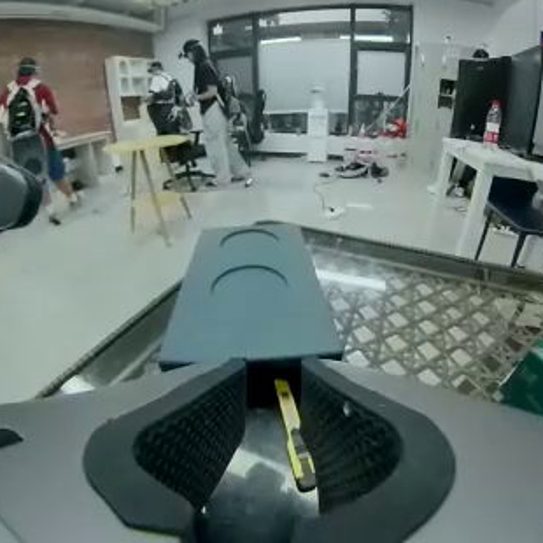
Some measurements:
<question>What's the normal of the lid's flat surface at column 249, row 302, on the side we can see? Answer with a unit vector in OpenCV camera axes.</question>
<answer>x=-0.02, y=-0.81, z=-0.58</answer>
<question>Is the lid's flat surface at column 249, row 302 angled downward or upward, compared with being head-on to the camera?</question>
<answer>up</answer>
